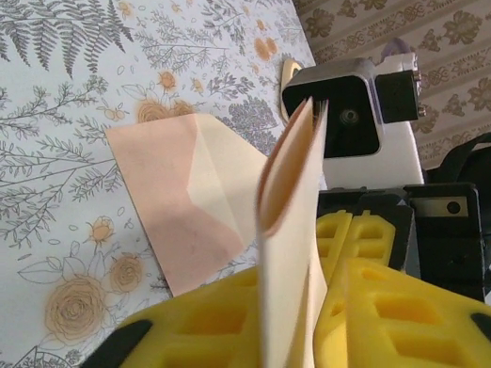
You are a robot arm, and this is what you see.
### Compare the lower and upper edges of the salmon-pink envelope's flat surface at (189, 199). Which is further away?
the upper edge

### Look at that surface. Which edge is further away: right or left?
the right edge

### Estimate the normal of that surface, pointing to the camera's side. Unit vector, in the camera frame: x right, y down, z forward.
x=0.76, y=-0.26, z=-0.60

